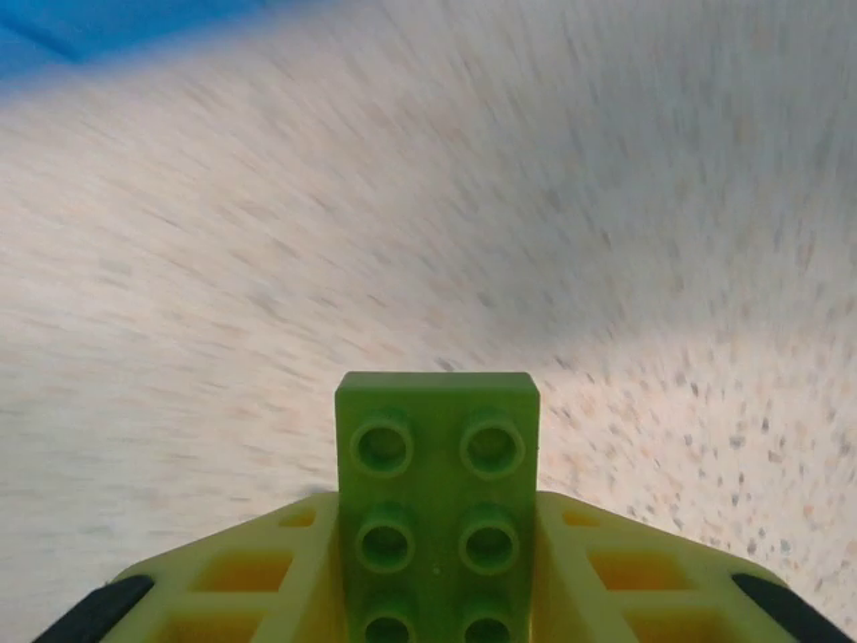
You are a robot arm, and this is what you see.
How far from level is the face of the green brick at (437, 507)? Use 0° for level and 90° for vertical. 9°
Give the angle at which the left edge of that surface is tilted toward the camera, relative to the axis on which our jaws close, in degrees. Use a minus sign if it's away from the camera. -1
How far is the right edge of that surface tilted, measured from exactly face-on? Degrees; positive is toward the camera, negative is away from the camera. 1
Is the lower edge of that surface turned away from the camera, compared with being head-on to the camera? yes
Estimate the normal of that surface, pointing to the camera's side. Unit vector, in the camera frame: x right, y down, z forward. x=-0.04, y=0.08, z=-1.00
